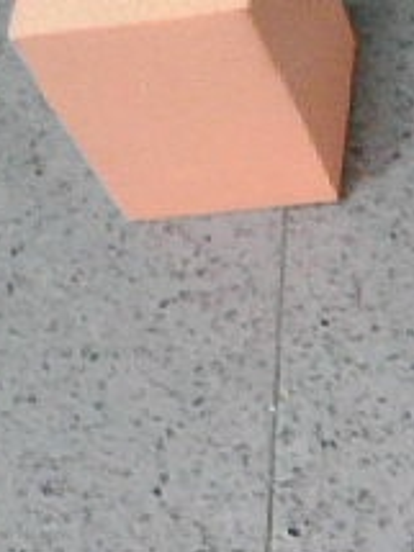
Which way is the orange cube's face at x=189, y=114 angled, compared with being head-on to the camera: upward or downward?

down

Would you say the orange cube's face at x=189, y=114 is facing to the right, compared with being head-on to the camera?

no

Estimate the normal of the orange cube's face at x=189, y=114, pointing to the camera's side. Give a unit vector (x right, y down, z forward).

(-0.16, 0.76, -0.63)

